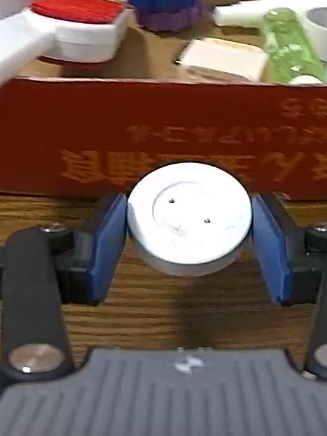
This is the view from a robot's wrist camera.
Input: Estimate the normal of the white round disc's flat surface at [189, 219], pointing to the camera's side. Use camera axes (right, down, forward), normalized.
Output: x=-0.01, y=-0.49, z=-0.87
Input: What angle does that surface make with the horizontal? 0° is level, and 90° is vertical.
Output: 13°
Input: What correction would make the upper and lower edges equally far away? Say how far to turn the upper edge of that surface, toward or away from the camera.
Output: turn it 29° toward the camera
